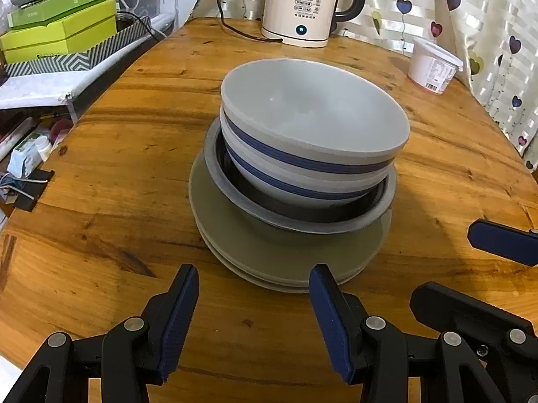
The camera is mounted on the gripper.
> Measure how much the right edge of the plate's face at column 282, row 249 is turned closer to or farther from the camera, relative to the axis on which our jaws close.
5 degrees farther.
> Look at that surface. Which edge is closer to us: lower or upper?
Lower.
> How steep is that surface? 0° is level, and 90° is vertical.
2 degrees.
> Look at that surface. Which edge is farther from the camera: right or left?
Right.
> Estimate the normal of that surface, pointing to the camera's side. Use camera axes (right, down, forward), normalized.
(0.15, -0.59, -0.79)
